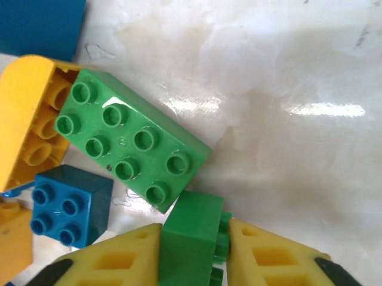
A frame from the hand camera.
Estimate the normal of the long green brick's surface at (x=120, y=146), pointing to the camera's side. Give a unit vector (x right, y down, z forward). [-0.23, 0.17, -0.96]
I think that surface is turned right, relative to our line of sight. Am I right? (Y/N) N
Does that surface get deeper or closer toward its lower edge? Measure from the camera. deeper
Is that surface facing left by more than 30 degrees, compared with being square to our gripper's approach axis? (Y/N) N
